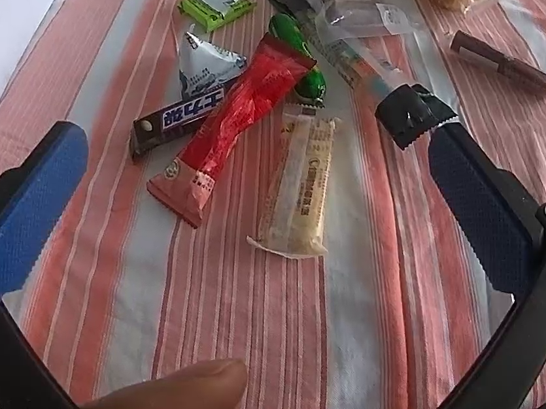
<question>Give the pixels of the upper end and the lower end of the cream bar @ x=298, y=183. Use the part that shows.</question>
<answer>x=312, y=107 and x=283, y=257</answer>
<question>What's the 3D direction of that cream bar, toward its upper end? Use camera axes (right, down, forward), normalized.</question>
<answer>[0.20, -0.88, 0.43]</answer>
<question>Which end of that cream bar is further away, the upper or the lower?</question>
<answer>Upper</answer>
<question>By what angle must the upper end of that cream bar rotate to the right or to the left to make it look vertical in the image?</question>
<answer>Turn it 11 deg left</answer>
